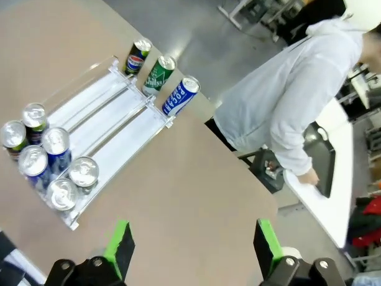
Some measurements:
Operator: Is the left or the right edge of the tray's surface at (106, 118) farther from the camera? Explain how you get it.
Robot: Normal (right, down, forward): (0.46, -0.39, -0.80)
Result: right
